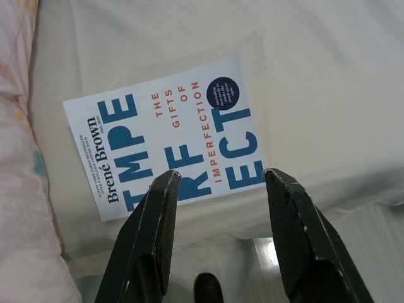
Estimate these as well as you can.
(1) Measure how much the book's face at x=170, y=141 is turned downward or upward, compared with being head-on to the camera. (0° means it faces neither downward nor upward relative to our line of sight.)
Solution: Downward by 2°
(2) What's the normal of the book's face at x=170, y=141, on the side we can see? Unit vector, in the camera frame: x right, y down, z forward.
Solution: x=-0.04, y=0.07, z=-1.00
